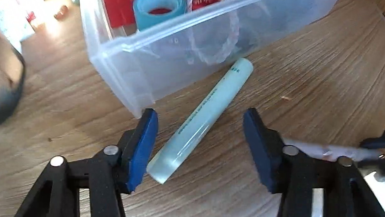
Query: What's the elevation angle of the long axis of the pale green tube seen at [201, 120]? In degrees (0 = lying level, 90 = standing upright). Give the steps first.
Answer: Ends: upper [248, 60]; lower [151, 177]
Axis, lower to upper (right, down, forward): x=0.62, y=-0.72, z=0.30
Up: x=0.02, y=-0.33, z=-0.94
Result: 1°
